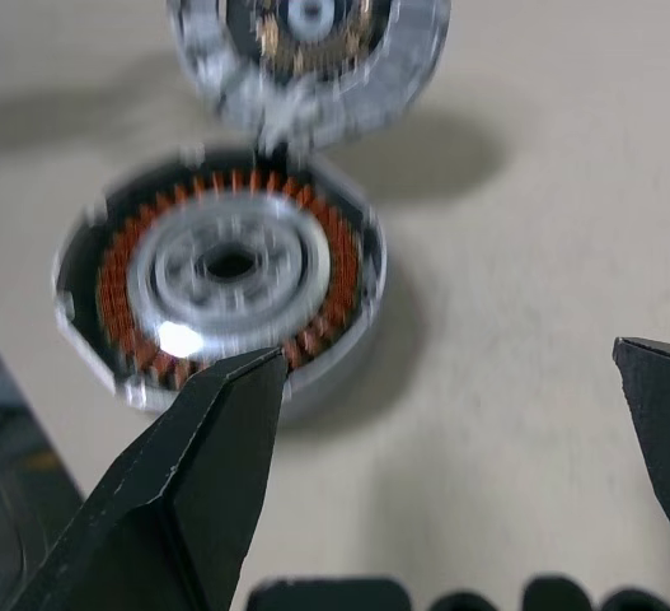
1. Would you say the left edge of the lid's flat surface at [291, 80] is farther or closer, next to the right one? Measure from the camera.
Farther.
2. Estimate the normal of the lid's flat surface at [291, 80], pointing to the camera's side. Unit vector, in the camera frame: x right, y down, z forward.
(-0.08, -0.04, -1.00)
